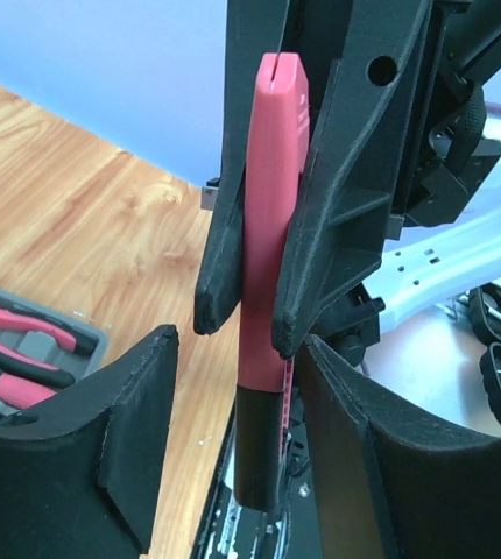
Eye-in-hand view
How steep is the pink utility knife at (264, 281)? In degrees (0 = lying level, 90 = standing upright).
61 degrees
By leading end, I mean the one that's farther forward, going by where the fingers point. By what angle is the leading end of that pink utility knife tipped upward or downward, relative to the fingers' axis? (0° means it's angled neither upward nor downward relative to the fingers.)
68 degrees upward
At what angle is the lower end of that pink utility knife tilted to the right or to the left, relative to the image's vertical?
3 degrees to the left
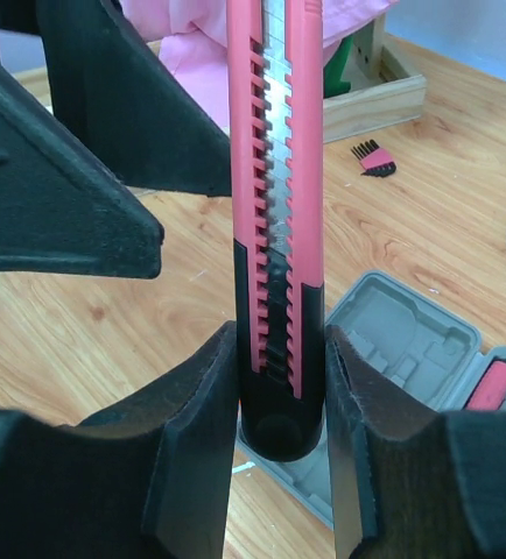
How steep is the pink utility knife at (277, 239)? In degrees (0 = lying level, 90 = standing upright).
48 degrees
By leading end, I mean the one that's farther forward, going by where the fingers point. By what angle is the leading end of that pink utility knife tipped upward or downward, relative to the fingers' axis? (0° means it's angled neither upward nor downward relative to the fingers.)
55 degrees upward
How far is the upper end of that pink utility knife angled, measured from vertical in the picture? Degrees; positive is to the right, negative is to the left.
-1
